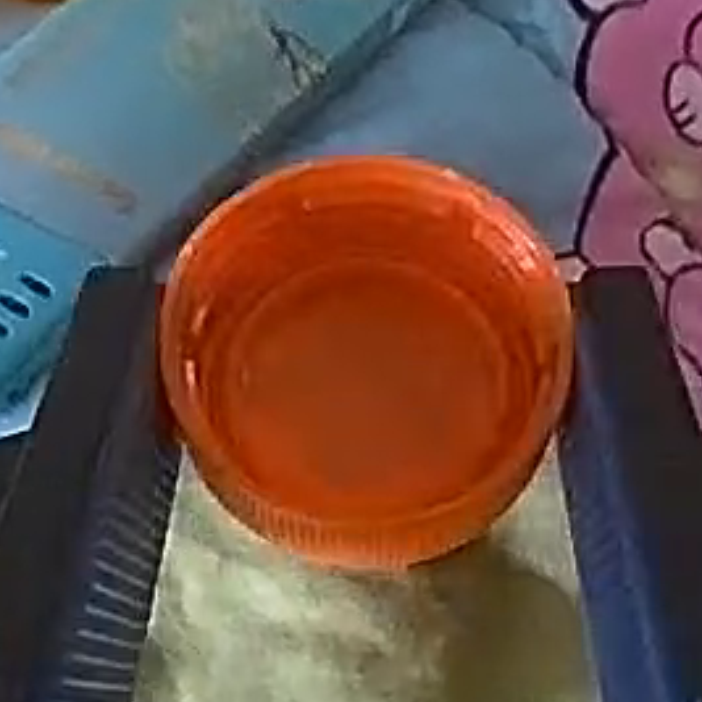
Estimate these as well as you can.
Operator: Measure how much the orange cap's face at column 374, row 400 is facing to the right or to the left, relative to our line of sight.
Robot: 1° to the right.
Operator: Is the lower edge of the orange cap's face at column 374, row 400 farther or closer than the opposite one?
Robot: Closer.
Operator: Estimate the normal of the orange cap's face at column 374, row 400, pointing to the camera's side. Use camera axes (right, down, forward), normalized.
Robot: [0.00, -0.24, -0.97]
